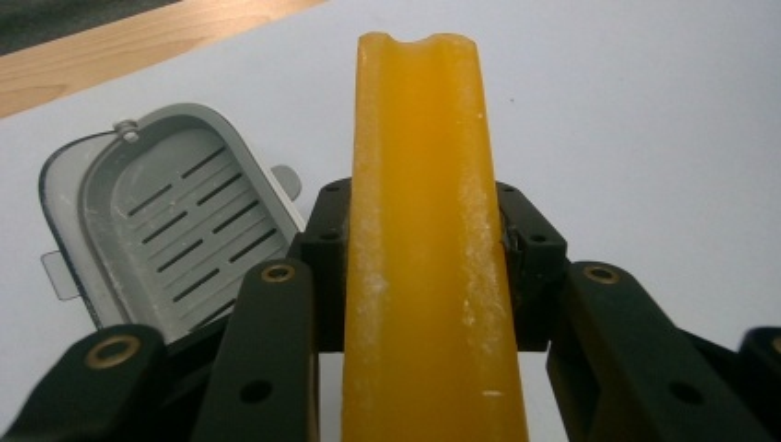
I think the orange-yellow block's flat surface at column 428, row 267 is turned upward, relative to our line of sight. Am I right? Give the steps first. Normal (right, down, forward): [-0.01, -0.42, -0.91]
Result: yep
